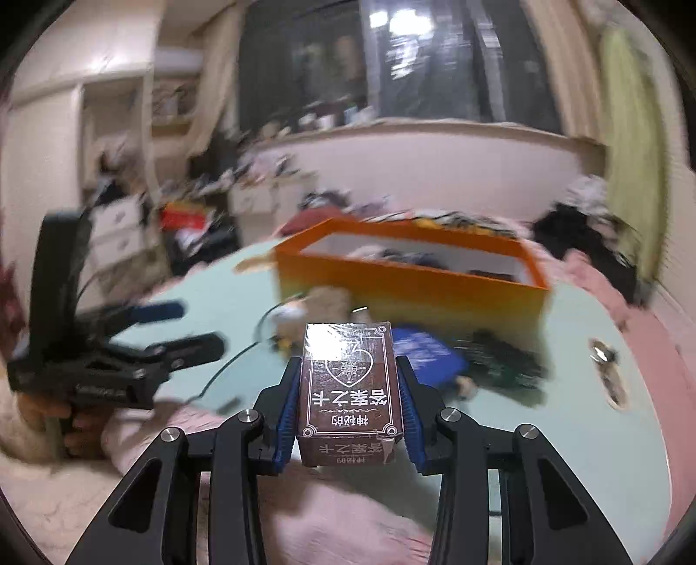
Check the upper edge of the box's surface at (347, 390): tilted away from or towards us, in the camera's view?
away
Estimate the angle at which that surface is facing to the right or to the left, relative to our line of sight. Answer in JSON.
{"direction": "left", "degrees": 1}
